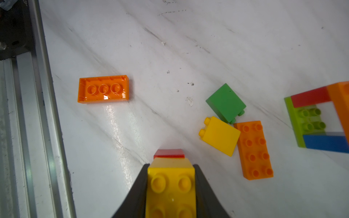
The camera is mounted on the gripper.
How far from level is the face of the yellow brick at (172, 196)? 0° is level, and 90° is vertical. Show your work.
Normal (right, down, forward): (0.04, -0.20, -0.98)
Up: (0.03, -0.17, -0.99)
Result: 2°.
